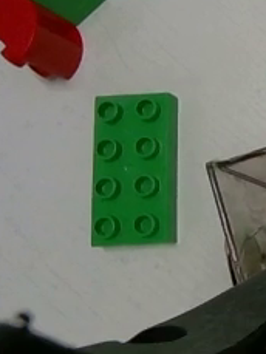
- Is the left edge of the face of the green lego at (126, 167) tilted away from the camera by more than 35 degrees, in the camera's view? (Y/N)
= N
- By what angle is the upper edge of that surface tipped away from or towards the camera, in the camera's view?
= 8 degrees away from the camera
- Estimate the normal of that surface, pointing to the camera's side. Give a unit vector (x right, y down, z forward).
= (-0.42, -0.12, -0.90)
